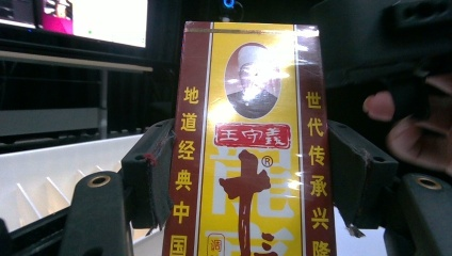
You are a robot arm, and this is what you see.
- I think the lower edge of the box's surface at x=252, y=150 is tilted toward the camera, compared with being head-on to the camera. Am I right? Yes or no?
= Yes
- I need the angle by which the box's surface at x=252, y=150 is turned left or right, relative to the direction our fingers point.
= 3° left
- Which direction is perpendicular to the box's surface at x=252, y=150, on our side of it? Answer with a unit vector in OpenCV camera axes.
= (-0.04, -0.26, -0.96)
